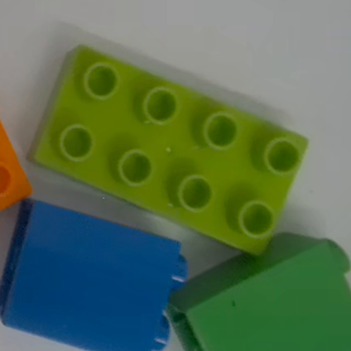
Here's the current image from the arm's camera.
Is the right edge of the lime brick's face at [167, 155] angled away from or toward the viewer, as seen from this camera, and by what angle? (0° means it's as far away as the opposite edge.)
away from the viewer by 25°
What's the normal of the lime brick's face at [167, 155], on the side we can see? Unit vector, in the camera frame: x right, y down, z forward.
[0.43, 0.02, -0.90]
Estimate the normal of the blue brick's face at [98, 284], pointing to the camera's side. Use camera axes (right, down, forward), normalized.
[0.43, 0.06, -0.90]
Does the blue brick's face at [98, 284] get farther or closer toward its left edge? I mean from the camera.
closer
